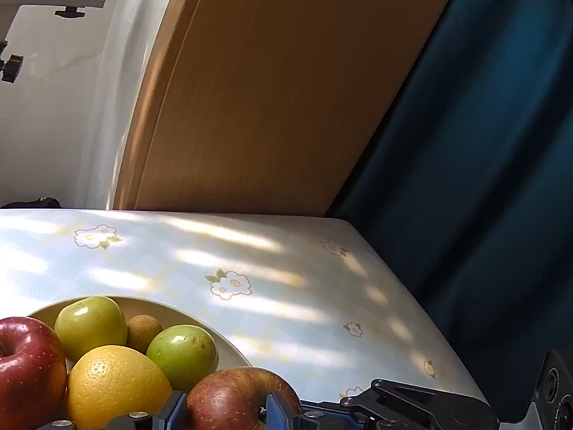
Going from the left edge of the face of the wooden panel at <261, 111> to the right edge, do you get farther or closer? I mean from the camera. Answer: farther
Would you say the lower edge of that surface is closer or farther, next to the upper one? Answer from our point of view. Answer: farther
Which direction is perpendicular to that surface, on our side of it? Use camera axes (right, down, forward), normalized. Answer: (0.46, 0.61, -0.65)
